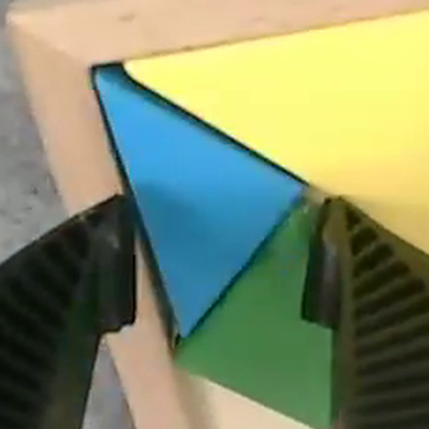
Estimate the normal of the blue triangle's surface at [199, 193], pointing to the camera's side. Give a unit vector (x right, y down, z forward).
x=0.00, y=0.58, z=-0.82
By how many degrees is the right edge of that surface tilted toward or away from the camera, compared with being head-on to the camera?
1° toward the camera
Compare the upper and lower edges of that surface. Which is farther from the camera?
the lower edge
